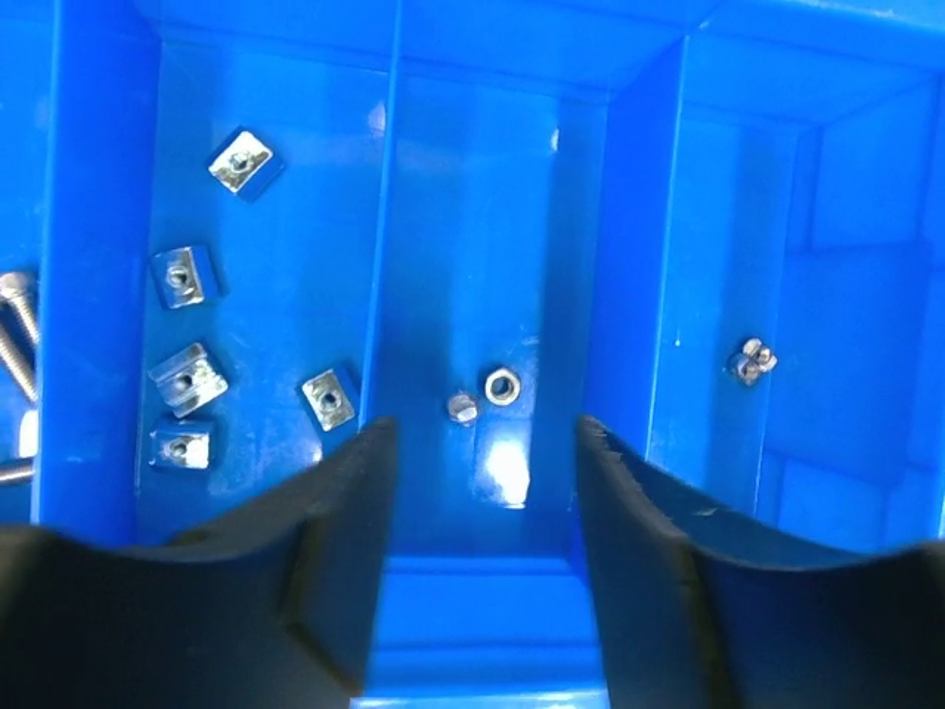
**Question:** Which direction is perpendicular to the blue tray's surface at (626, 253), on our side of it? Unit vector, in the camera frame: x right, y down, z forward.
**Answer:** [-0.99, -0.05, -0.16]

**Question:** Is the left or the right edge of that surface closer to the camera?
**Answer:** The right edge

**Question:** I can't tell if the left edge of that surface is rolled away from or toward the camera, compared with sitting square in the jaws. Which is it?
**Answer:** Away from the camera

